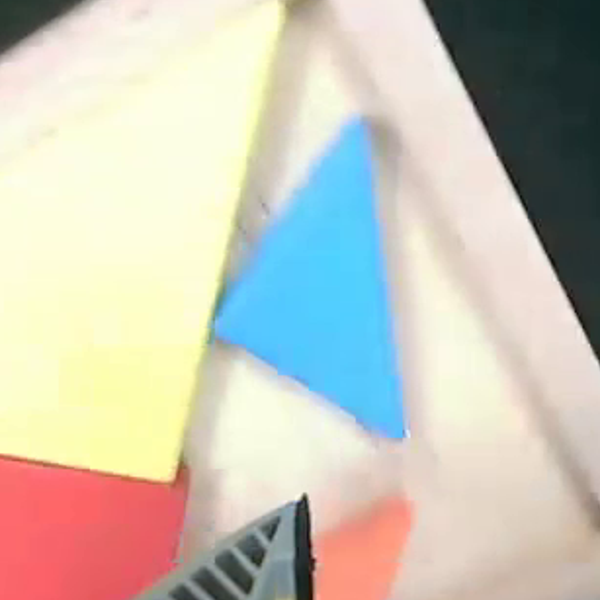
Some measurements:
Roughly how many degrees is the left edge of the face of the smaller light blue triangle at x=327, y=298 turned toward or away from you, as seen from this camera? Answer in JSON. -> {"direction": "toward", "degrees": 6}
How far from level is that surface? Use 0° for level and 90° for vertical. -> 1°.
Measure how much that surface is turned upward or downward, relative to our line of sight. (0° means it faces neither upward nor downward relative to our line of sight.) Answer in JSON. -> {"direction": "down", "degrees": 19}
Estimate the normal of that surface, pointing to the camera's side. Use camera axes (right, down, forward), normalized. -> x=0.07, y=0.32, z=-0.94
